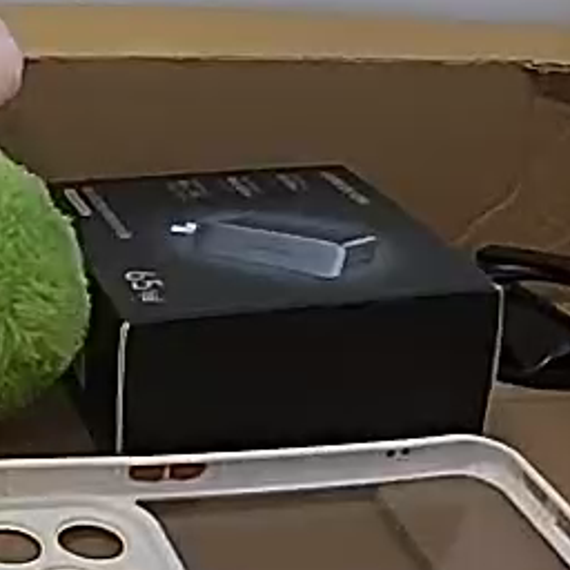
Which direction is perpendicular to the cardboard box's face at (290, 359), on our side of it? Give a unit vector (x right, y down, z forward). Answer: x=0.39, y=0.34, z=-0.85
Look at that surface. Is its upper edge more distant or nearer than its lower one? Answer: Nearer
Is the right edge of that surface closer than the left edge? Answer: No
